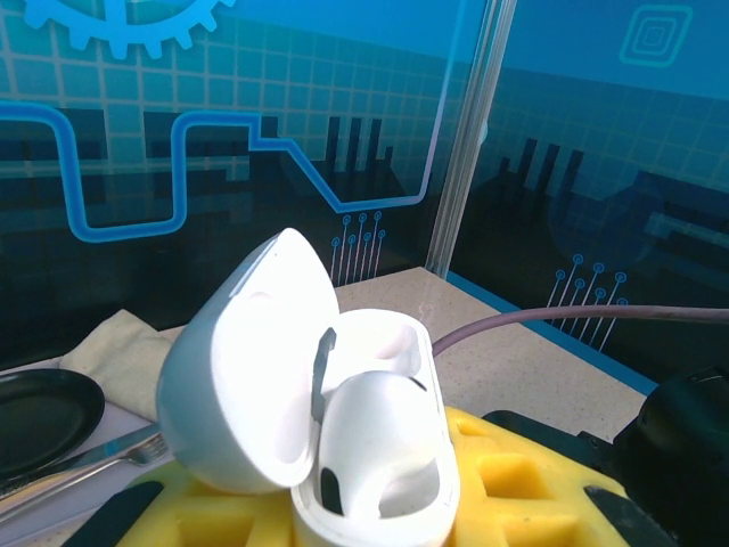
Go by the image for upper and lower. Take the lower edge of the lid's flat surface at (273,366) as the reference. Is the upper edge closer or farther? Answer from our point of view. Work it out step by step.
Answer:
Normal (right, down, forward): x=0.85, y=-0.43, z=-0.31
Result: Farther.
